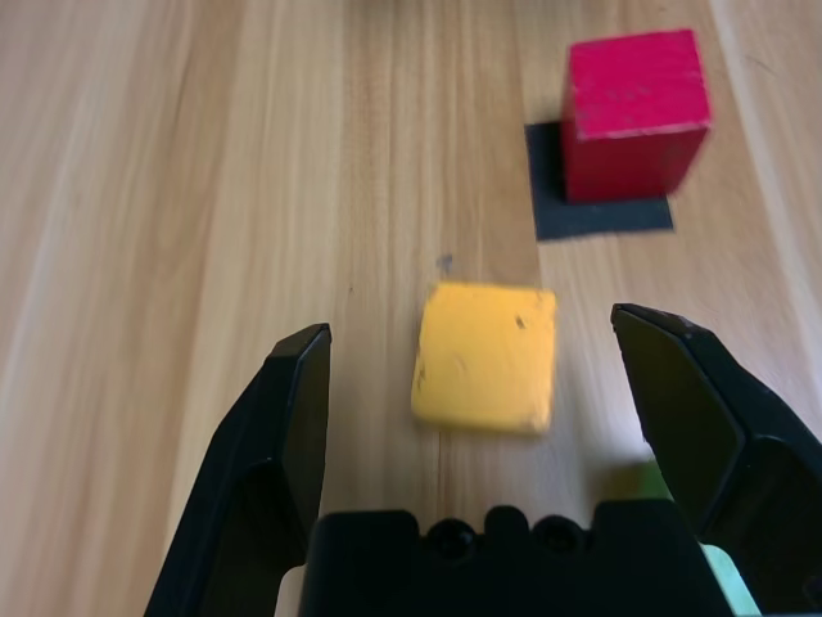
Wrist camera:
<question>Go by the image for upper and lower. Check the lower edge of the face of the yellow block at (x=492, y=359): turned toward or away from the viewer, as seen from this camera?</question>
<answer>toward</answer>
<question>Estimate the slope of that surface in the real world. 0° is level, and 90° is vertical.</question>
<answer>1 deg</answer>
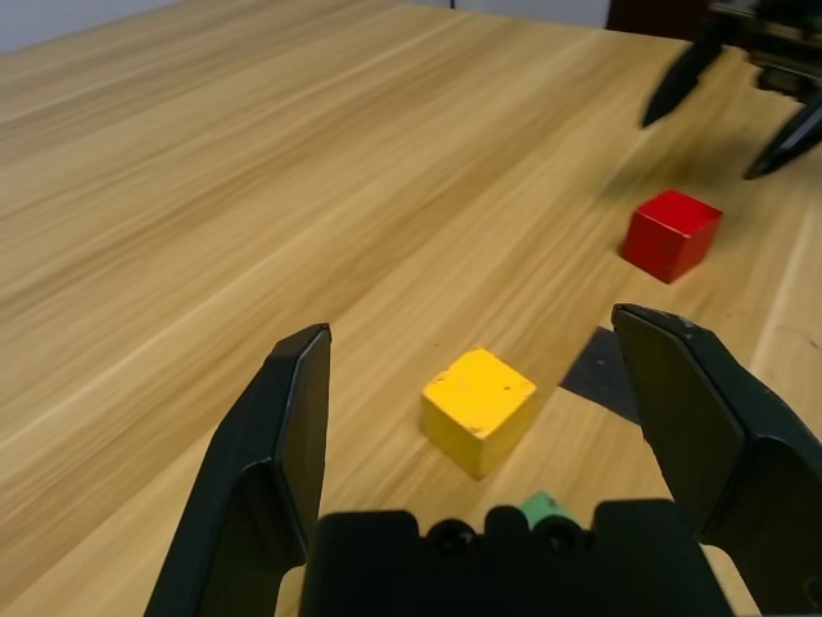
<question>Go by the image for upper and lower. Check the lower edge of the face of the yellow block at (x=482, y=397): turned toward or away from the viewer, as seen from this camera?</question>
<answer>toward</answer>
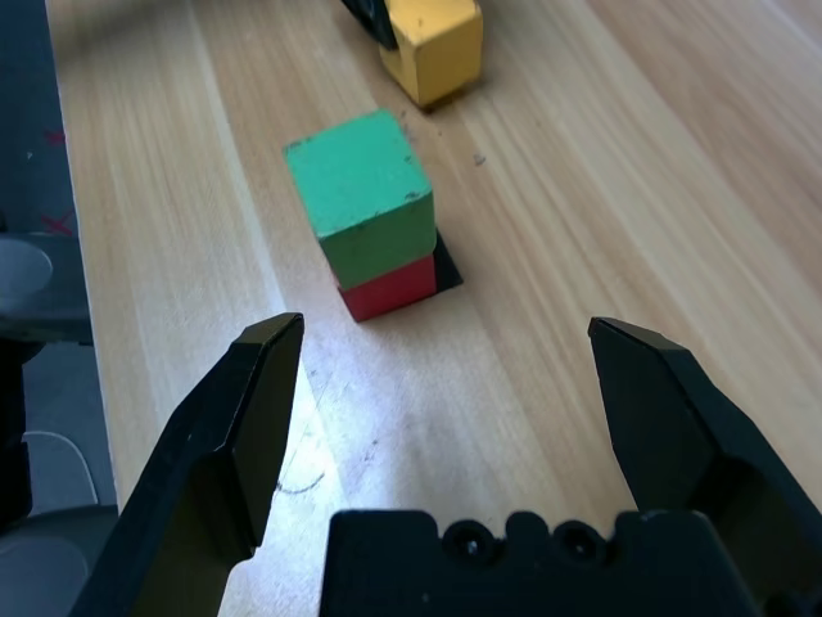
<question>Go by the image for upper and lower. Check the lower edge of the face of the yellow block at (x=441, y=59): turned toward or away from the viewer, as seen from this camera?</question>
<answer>away</answer>
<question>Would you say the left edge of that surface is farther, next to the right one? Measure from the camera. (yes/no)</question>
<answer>no</answer>
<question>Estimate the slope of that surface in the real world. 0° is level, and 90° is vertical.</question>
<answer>88 deg</answer>
